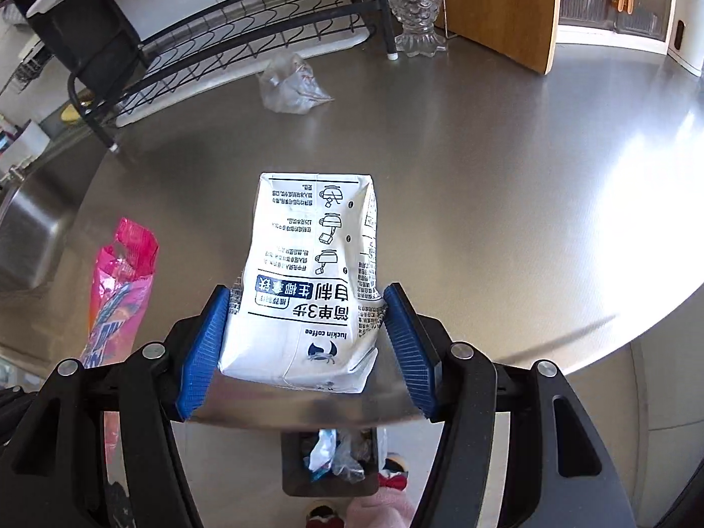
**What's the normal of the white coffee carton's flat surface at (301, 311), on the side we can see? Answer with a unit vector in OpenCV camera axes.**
(0.04, -0.36, -0.93)

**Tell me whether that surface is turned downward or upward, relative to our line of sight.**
Up.

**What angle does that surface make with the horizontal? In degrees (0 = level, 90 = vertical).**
12°.

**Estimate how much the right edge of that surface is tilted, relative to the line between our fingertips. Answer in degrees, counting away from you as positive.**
-6

